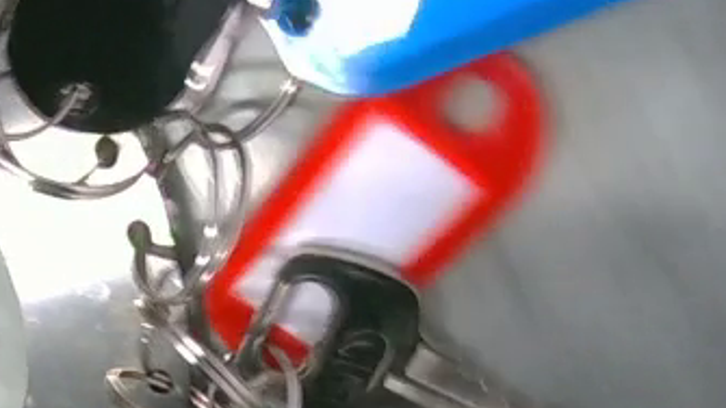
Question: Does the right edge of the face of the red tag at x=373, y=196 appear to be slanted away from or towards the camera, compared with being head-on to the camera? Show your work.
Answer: Normal (right, down, forward): (-0.15, 0.35, -0.92)
Result: Towards the camera

